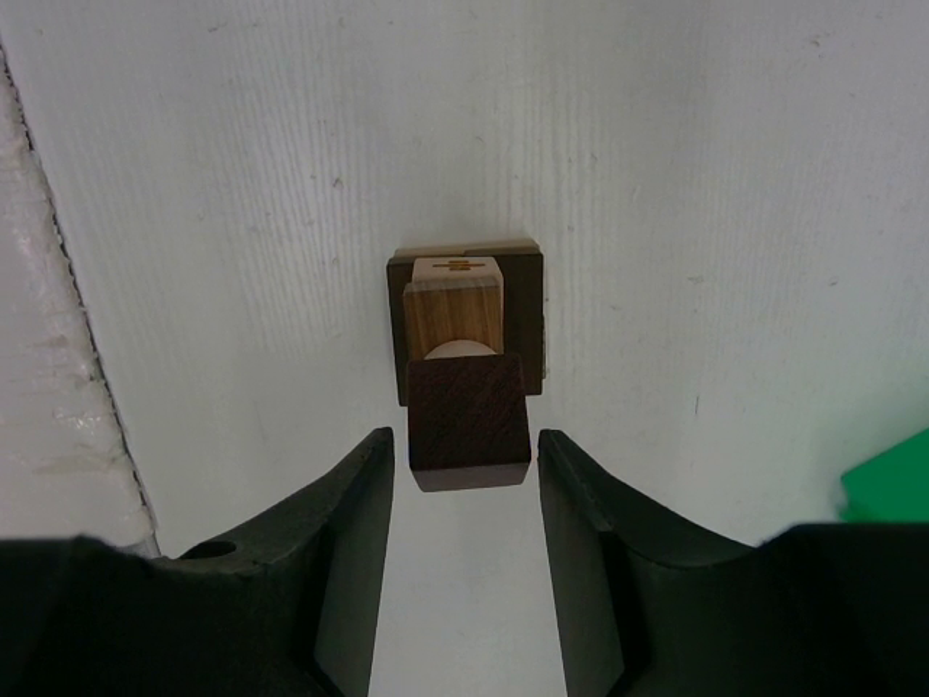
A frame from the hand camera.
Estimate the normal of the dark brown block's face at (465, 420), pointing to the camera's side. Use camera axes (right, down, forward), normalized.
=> x=-0.04, y=-0.41, z=-0.91
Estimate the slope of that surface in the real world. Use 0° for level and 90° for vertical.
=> 45 degrees
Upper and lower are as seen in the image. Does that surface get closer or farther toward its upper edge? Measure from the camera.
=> farther
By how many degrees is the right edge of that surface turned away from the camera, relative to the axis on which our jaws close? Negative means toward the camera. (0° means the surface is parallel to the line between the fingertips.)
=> -1
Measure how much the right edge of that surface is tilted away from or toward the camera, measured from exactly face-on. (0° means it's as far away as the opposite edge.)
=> 2 degrees toward
